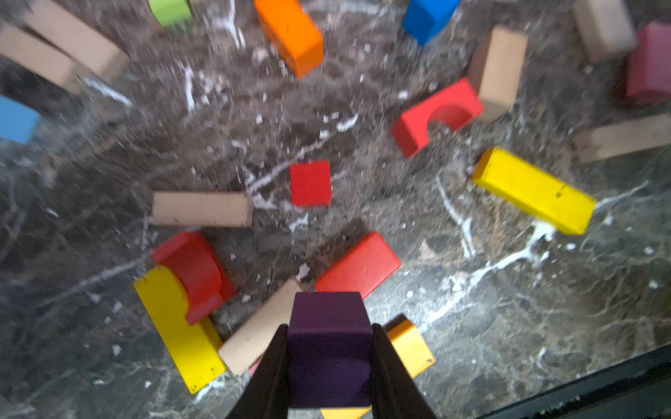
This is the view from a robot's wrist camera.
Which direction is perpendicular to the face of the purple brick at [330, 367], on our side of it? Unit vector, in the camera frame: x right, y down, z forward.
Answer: x=0.04, y=0.14, z=-0.99
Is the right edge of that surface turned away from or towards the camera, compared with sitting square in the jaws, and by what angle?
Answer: away by 1 degree
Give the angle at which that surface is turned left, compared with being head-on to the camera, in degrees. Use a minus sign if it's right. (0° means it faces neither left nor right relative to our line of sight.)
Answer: -1
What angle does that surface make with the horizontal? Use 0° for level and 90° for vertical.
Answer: 13 degrees
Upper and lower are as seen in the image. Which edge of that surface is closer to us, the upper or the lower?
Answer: upper
